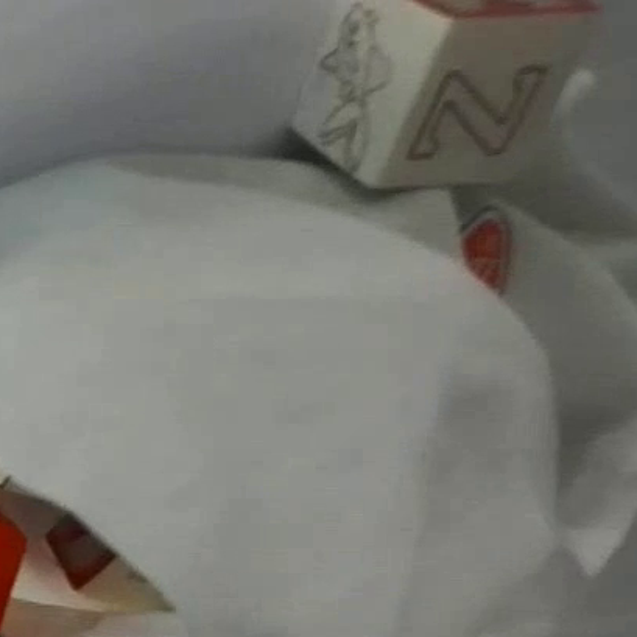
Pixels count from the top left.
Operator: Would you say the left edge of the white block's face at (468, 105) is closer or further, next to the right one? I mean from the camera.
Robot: closer
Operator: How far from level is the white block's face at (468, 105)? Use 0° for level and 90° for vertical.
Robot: 2°
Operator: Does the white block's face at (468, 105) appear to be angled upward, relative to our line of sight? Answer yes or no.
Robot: no
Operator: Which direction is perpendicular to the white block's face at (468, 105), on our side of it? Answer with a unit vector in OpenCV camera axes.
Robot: x=0.48, y=0.54, z=-0.69
